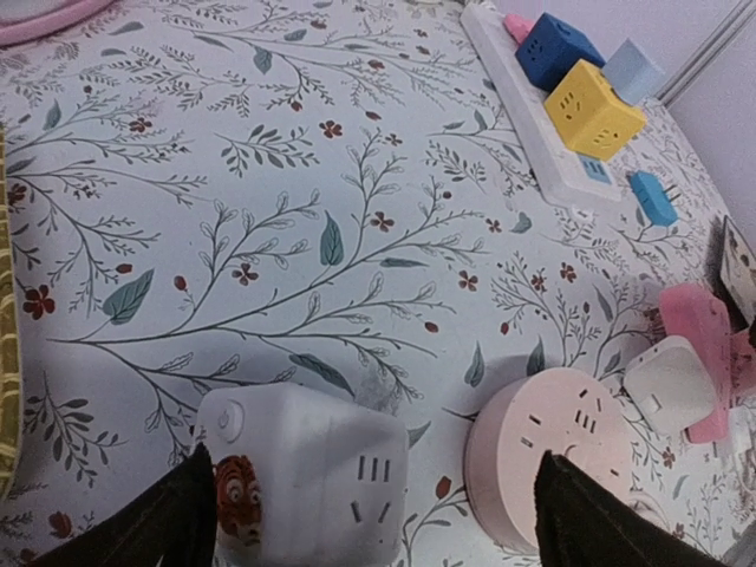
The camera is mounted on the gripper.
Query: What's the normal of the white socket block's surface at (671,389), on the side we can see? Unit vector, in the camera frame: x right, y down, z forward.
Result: x=-0.59, y=0.30, z=-0.75
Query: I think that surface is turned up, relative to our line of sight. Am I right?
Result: No
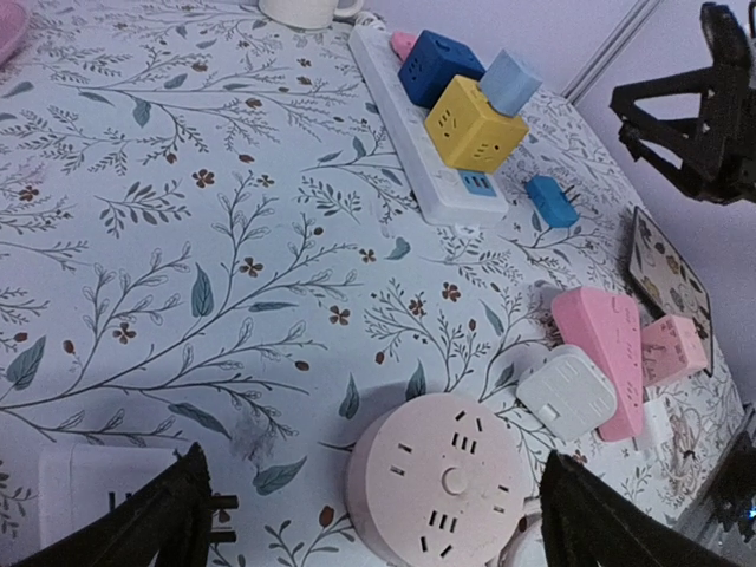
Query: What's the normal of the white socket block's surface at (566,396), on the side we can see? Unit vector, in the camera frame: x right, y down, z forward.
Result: x=-0.44, y=0.32, z=-0.84
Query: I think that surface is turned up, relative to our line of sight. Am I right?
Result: No
